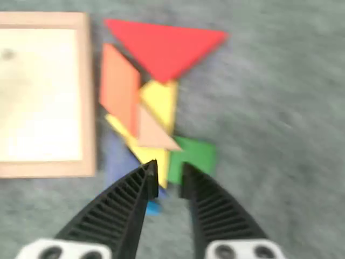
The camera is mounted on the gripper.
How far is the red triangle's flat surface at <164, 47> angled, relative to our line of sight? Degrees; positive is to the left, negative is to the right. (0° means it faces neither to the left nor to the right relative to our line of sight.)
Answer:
2
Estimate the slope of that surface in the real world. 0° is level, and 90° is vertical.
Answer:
6 degrees
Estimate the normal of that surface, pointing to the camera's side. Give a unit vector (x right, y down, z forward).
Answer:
[0.01, -0.04, -1.00]
